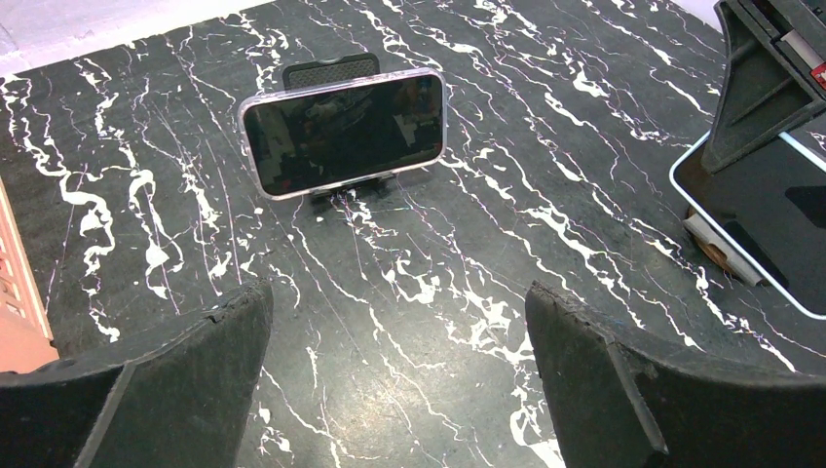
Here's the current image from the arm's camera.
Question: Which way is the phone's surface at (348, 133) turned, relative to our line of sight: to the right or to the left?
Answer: right

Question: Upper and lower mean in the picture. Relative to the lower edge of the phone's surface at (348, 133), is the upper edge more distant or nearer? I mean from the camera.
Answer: nearer

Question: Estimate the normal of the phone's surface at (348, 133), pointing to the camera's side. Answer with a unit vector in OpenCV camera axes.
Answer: x=0.38, y=0.52, z=-0.76

